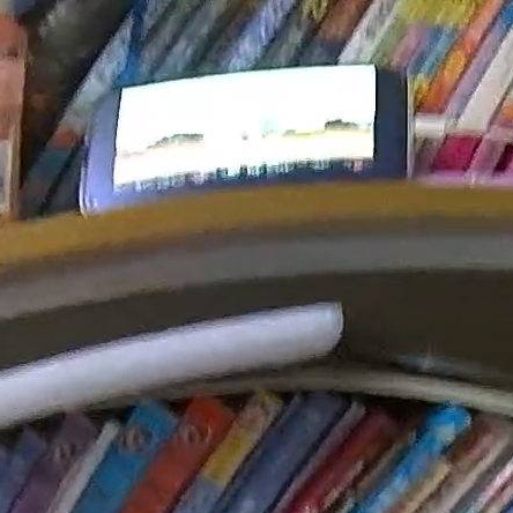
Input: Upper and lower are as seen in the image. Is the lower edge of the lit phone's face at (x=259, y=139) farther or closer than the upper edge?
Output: Closer
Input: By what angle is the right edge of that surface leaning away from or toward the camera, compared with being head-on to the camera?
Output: Away by 1 degree
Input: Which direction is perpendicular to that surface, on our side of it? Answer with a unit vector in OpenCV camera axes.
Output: (0.01, -0.37, -0.93)
